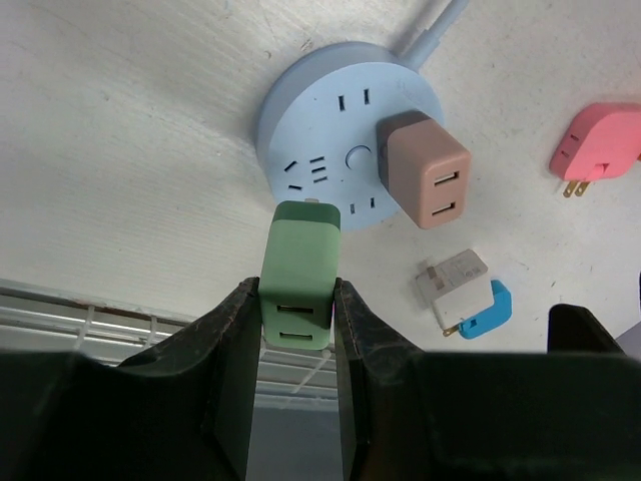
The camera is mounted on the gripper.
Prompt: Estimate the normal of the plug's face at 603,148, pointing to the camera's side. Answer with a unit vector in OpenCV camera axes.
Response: (0.27, 0.65, -0.71)

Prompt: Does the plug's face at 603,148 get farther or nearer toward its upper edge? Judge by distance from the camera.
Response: nearer

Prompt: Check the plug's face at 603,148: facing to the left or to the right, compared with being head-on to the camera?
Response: to the right

